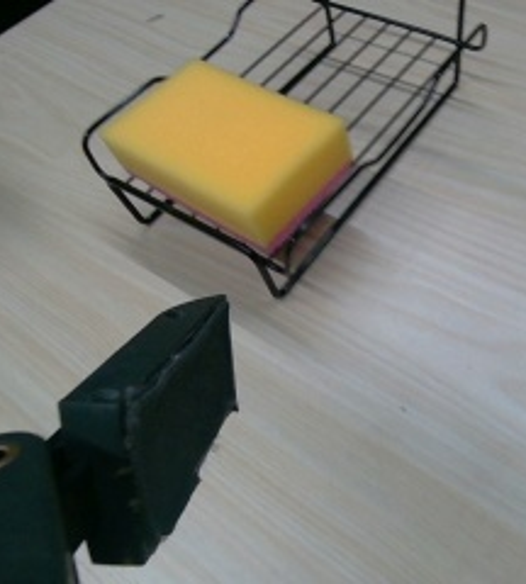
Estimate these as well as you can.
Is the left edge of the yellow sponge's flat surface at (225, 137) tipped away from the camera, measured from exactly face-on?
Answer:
yes
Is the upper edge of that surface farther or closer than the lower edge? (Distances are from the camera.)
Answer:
farther
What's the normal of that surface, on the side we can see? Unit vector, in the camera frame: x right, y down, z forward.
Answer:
x=-0.28, y=-0.48, z=-0.83
